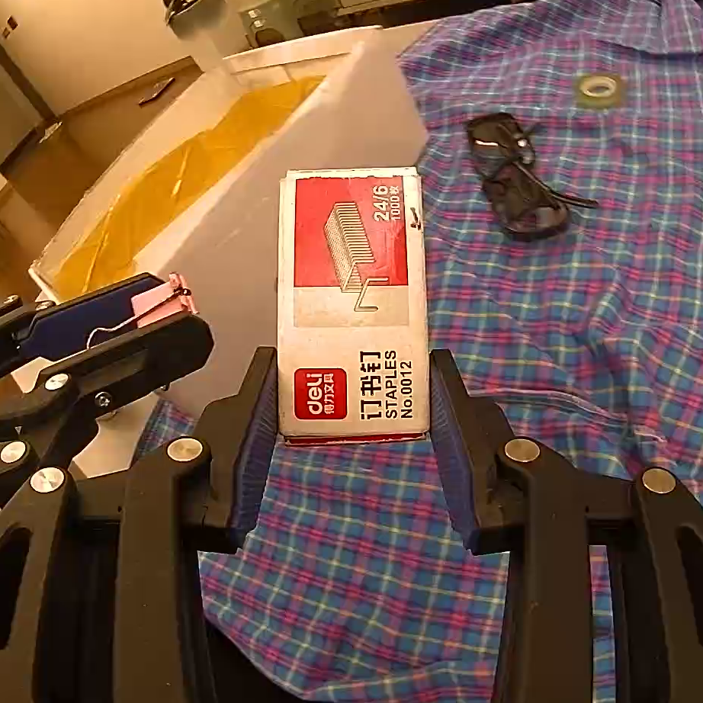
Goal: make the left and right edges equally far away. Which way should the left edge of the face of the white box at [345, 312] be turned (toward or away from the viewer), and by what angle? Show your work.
Normal (right, down, forward): x=-0.01, y=0.00, z=-1.00
Result: turn it 2 deg toward the viewer
